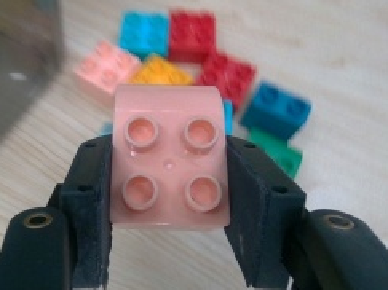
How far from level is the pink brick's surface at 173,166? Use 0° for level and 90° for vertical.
14 degrees
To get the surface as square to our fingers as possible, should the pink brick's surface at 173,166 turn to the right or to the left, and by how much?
turn it 2 degrees right
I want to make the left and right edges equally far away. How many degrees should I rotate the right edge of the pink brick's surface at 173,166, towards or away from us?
turn it 5 degrees towards us
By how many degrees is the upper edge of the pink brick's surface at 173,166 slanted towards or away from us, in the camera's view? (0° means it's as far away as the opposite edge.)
8 degrees away
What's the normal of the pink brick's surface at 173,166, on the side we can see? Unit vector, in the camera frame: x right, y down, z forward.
x=0.15, y=-0.19, z=-0.97
